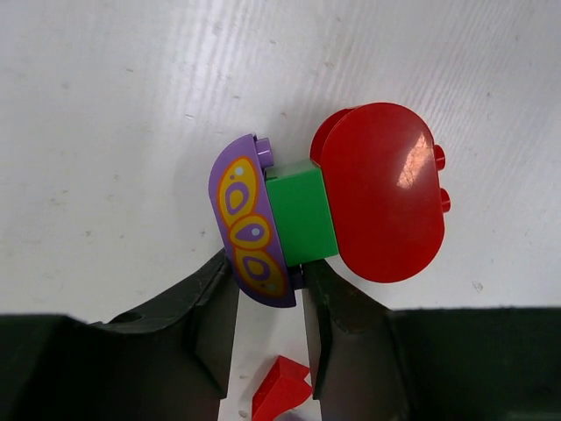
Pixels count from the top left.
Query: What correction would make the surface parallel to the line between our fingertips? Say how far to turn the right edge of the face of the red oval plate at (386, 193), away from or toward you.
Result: 0°
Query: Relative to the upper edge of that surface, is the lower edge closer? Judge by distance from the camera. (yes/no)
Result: no
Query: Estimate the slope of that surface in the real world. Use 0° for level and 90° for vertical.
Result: 3°
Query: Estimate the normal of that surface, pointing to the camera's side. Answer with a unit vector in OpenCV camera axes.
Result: x=-0.01, y=0.25, z=-0.97
